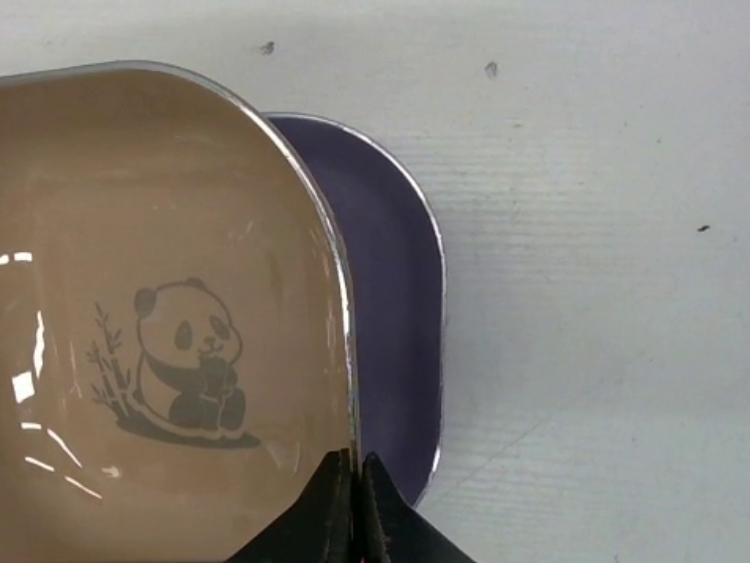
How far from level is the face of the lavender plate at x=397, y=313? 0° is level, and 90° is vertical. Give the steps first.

Normal (right, down, forward): [0.00, 0.21, -0.98]
Up: [-0.05, 0.05, -1.00]
Result: 10°

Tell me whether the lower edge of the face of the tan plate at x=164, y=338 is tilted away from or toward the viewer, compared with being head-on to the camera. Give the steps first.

Normal (right, down, forward): [-0.16, 0.10, -0.98]
Result: away

